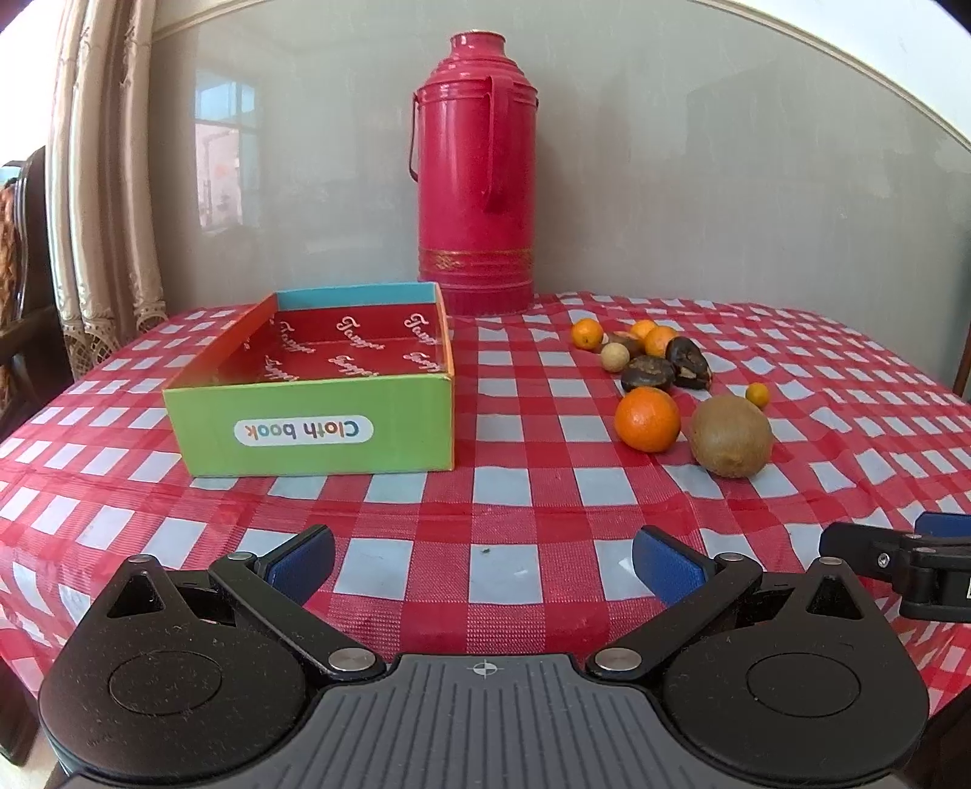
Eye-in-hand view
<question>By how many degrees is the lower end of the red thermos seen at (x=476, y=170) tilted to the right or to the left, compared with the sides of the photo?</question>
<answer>to the right by 1°</answer>
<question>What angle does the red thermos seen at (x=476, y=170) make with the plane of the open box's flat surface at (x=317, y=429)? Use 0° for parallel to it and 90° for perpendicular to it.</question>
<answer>2°</answer>
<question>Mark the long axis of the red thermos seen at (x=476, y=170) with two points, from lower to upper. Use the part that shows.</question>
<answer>(x=479, y=315) and (x=473, y=29)</answer>
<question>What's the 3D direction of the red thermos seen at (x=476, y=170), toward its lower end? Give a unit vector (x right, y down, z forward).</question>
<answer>[0.01, 0.89, 0.45]</answer>
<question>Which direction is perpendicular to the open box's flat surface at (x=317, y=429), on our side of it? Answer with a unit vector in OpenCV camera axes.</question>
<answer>[0.13, 0.48, -0.87]</answer>
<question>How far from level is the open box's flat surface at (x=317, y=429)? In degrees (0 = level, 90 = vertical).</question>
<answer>88°</answer>
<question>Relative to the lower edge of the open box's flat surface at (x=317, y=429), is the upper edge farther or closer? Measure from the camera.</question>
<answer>closer</answer>
